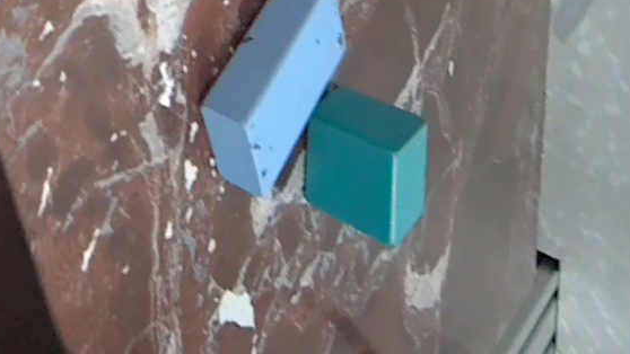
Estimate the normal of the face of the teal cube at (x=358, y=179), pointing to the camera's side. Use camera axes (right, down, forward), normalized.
(-0.42, 0.44, -0.79)
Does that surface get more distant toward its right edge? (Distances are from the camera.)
no
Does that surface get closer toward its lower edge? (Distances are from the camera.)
no
